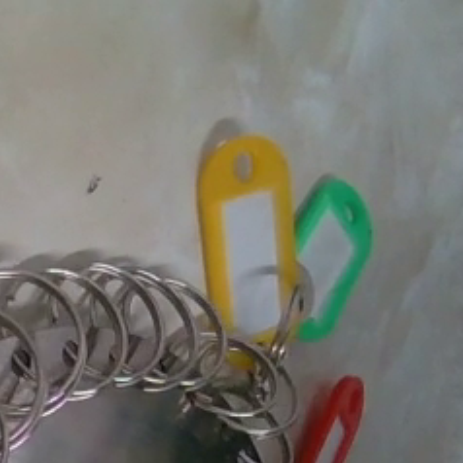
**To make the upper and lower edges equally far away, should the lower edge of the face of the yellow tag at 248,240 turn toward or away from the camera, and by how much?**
turn it 1° away from the camera

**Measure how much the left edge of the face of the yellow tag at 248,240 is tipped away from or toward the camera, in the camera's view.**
60° toward

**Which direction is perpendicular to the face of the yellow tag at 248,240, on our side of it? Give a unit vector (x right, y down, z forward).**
(0.86, -0.01, -0.51)

